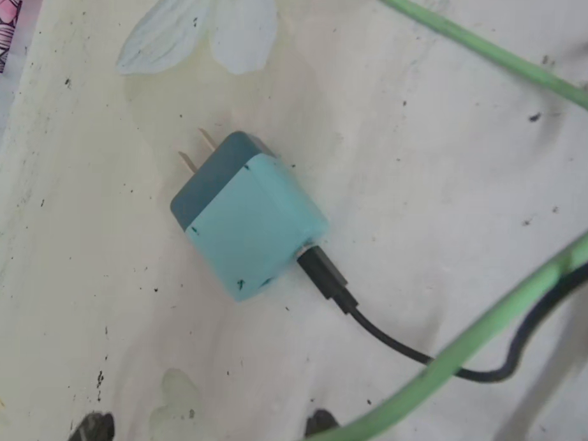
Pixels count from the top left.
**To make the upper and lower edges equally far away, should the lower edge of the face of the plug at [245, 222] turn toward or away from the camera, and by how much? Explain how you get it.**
Normal (right, down, forward): [-0.28, 0.03, -0.96]
Result: turn it 2 degrees toward the camera

